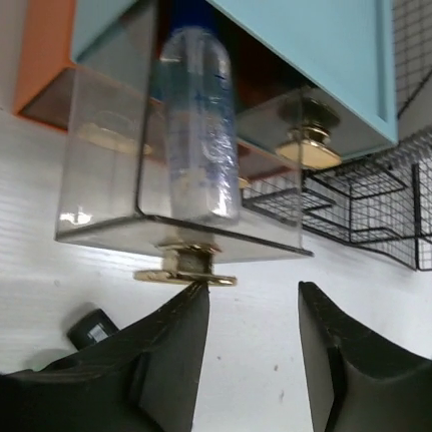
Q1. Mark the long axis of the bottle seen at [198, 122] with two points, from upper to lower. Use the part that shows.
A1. [192, 0] and [202, 227]

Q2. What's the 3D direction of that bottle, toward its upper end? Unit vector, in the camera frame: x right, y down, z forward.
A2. (-0.05, -0.98, 0.20)

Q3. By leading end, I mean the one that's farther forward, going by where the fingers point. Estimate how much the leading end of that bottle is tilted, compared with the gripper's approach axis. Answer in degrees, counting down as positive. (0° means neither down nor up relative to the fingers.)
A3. -32

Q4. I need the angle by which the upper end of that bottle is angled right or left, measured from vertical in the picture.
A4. 3° left

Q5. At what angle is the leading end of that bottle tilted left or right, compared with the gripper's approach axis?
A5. 4° left

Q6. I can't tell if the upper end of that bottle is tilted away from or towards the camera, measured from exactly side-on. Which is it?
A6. away

